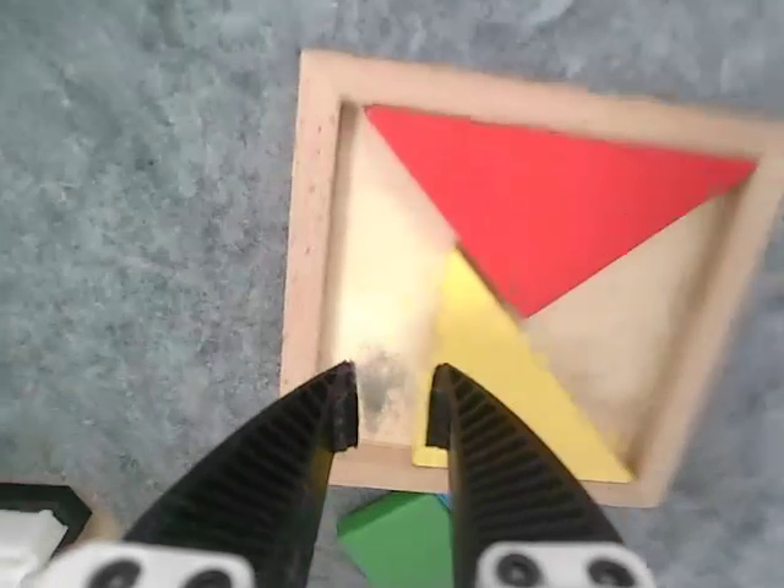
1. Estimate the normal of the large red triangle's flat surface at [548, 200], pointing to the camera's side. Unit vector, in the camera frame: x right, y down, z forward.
x=0.05, y=0.37, z=-0.93
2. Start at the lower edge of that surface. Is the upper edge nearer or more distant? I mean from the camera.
nearer
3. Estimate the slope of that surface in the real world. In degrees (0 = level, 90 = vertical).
1°
